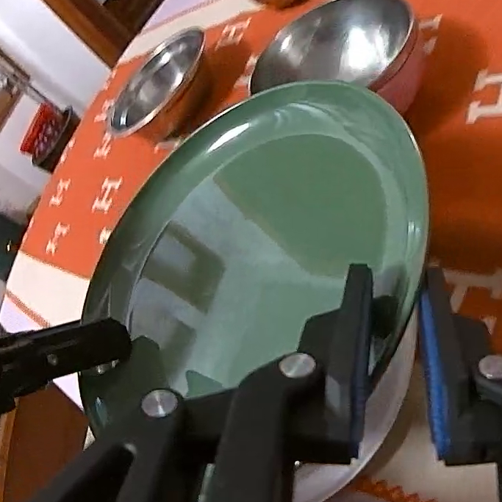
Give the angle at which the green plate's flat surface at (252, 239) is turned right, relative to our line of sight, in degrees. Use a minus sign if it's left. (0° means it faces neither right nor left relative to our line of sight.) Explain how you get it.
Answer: Normal (right, down, forward): [-0.70, -0.28, -0.66]
Result: -47
